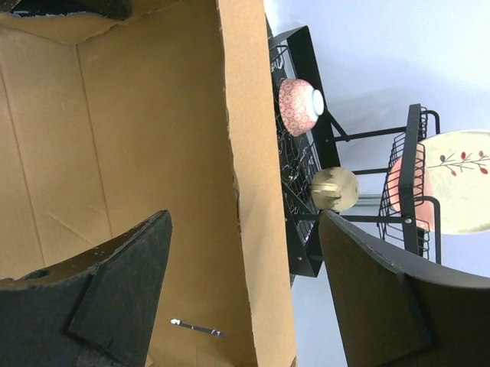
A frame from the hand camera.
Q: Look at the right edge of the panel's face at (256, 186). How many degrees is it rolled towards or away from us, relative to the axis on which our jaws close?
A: 56° away from us
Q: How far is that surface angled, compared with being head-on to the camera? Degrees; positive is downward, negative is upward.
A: 0
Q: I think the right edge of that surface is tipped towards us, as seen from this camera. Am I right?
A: no
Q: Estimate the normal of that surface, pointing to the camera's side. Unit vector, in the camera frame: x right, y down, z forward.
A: x=0.82, y=0.00, z=-0.57
